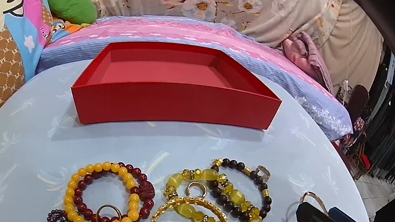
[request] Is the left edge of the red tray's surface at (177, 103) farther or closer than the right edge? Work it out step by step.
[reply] Normal (right, down, forward): (0.20, 0.56, -0.80)
Result: Closer
